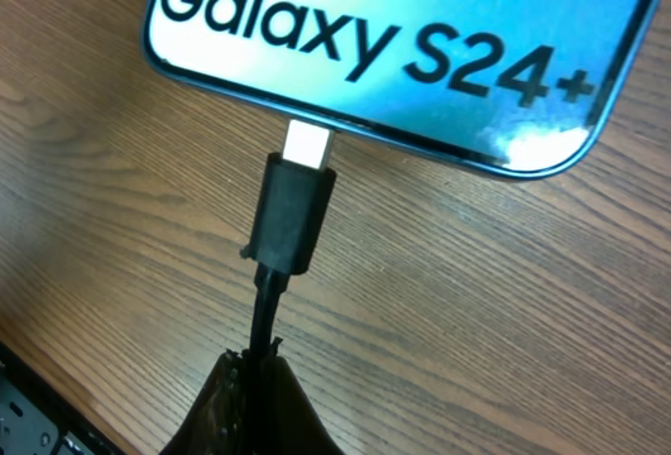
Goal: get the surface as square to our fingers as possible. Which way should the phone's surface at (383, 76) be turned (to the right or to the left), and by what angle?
turn it right by 18 degrees
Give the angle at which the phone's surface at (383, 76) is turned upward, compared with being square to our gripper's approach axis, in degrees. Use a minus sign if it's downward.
19
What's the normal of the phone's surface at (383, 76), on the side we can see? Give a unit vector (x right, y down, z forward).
x=-0.13, y=0.09, z=-0.99
